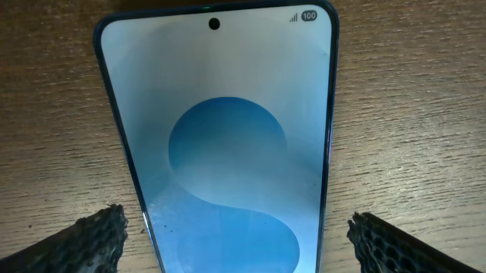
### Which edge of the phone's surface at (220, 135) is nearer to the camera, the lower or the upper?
upper

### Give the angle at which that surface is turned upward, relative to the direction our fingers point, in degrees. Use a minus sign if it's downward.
3

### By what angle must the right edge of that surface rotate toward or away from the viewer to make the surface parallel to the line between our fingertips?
turn it 3° toward the viewer

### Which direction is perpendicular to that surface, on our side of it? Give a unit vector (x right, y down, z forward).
(0.04, 0.39, -0.92)

